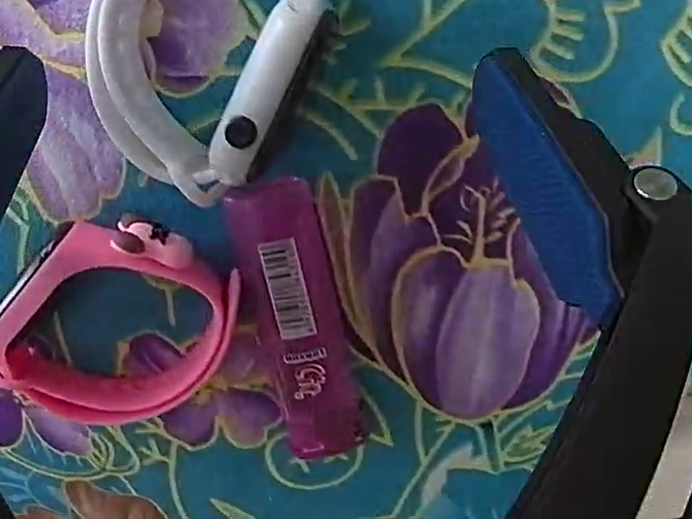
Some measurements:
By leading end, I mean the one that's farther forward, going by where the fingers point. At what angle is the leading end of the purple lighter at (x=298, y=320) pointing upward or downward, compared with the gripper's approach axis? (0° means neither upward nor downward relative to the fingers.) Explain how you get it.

Ends: upper (x=265, y=182); lower (x=333, y=454)
Axis, lower to upper (right, down, forward): x=-0.20, y=-0.90, z=-0.39
Fingers: x=-0.12, y=-0.75, z=0.65
Result: up by 63°

